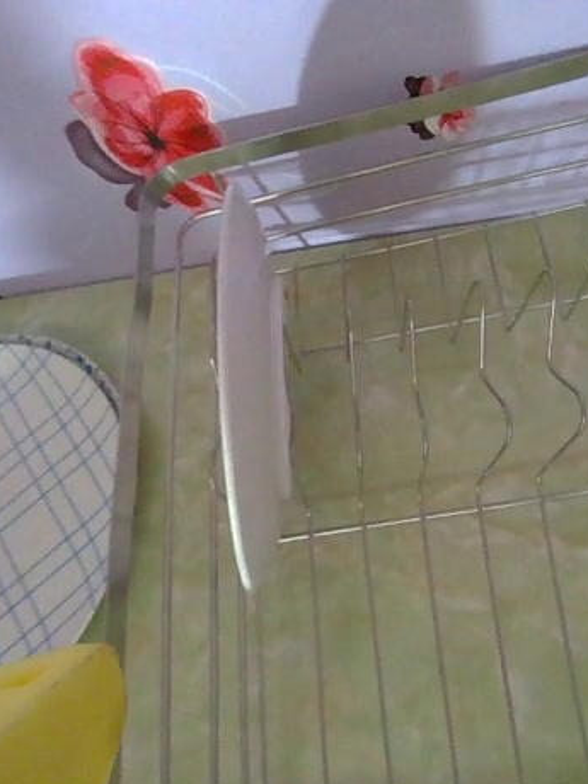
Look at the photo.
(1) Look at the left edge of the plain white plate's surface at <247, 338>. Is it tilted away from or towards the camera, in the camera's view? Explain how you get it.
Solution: Normal (right, down, forward): (0.95, -0.13, -0.28)
Result: Towards the camera.
